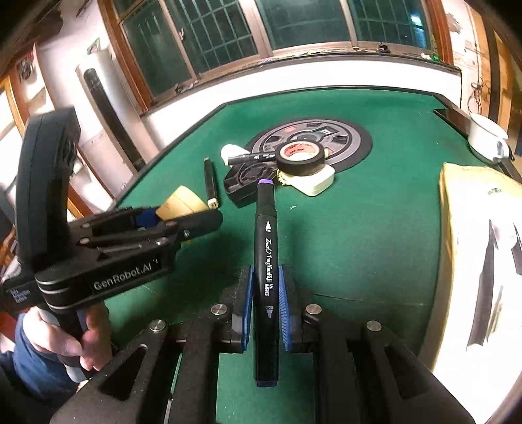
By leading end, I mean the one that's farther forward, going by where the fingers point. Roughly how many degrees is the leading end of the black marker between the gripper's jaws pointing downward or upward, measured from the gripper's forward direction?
43 deg upward
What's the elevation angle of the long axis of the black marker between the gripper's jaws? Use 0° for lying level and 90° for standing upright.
10 deg
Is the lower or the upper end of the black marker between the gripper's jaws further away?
The upper end
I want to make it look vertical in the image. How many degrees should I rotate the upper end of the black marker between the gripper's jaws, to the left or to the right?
Turn it 1 deg to the right
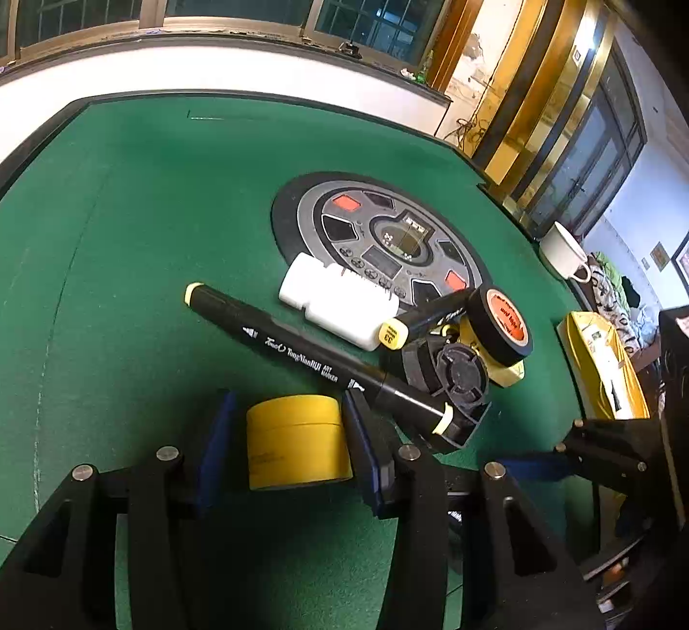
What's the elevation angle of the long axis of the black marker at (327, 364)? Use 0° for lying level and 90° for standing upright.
11 deg
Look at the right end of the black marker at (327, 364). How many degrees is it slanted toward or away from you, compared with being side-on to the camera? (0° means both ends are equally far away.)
9 deg toward me
